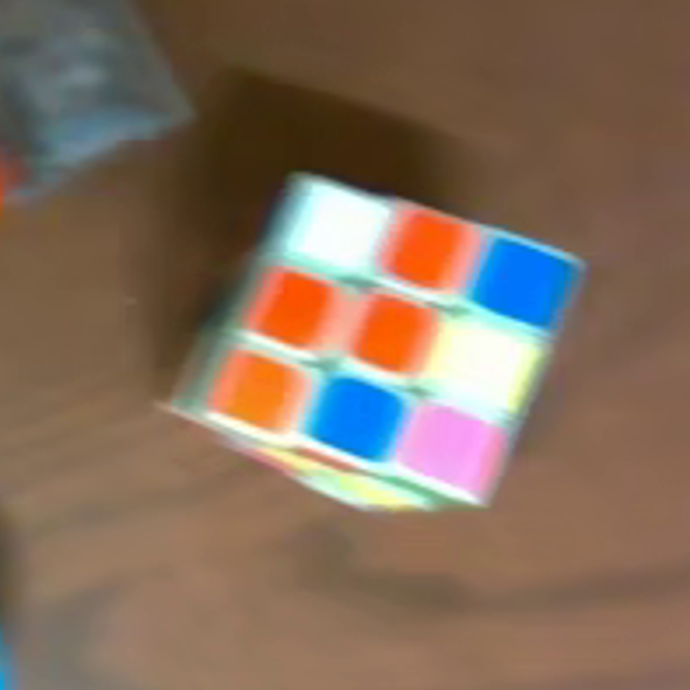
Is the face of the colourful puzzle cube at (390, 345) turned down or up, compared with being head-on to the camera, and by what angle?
up by 5 degrees

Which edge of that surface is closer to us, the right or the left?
left

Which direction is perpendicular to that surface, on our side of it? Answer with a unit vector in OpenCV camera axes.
(0.32, -0.09, -0.94)

